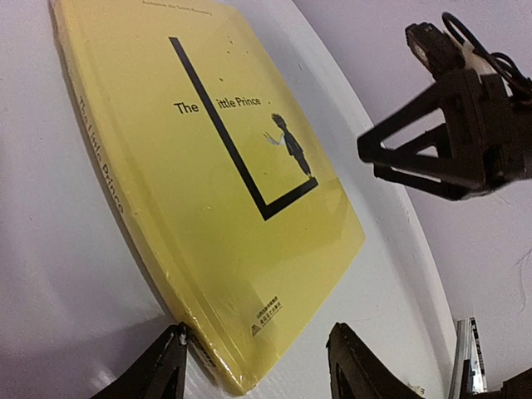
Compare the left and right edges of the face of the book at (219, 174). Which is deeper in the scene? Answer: Right
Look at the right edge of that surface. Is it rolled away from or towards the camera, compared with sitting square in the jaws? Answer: Away
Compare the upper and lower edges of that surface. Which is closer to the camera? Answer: Lower
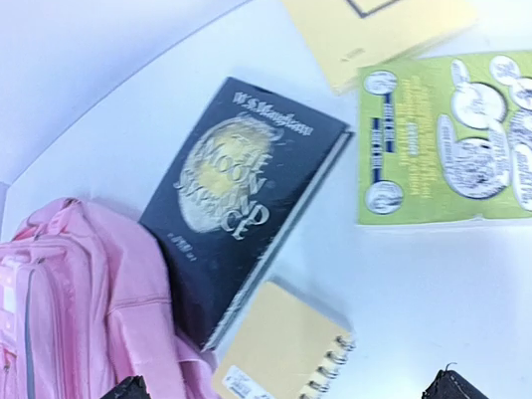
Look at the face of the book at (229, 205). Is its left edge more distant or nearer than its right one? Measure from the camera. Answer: More distant
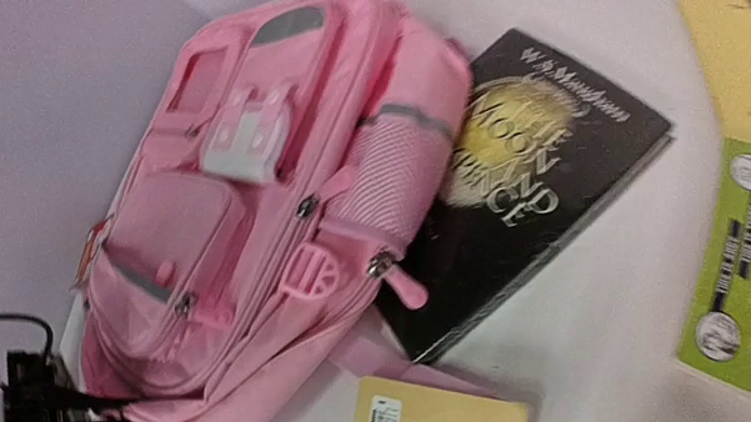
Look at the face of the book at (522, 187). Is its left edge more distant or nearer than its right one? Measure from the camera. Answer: More distant
